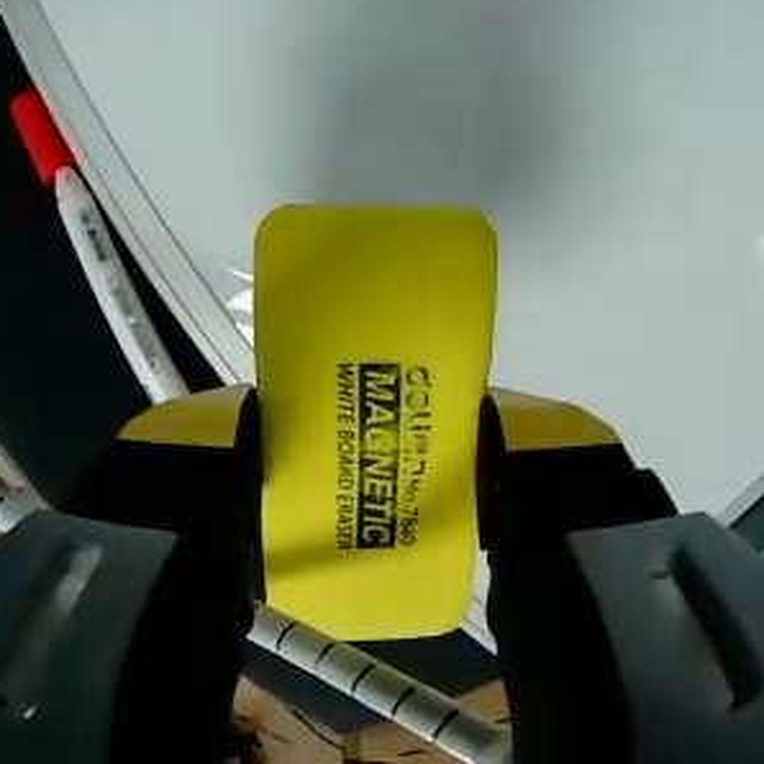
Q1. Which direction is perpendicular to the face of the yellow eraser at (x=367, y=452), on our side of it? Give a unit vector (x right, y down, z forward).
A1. (0.03, 0.27, -0.96)

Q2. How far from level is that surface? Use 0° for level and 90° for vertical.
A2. 8°

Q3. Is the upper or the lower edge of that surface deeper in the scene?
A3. Lower

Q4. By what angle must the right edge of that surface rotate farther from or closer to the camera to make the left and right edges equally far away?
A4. 0°

